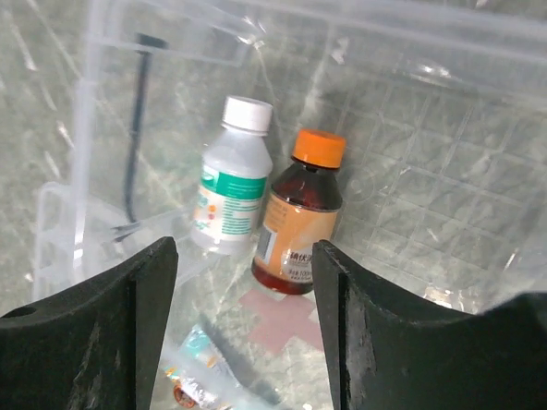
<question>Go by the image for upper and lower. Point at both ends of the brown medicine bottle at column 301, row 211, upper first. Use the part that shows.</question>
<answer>column 324, row 131 and column 277, row 290</answer>
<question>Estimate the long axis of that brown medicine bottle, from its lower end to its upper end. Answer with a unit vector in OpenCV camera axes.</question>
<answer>x=0.28, y=-0.96, z=-0.06</answer>
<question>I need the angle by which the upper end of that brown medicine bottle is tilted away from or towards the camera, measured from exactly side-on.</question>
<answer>4° towards</answer>
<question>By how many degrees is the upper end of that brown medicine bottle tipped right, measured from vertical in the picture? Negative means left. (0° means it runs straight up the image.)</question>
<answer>17</answer>
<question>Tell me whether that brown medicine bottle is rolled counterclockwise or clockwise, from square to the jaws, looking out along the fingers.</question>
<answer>Clockwise</answer>
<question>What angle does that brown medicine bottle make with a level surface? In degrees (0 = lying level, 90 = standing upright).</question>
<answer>16°</answer>
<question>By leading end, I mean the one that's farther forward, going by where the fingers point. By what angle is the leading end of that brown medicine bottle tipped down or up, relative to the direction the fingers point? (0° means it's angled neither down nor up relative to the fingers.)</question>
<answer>44° up</answer>
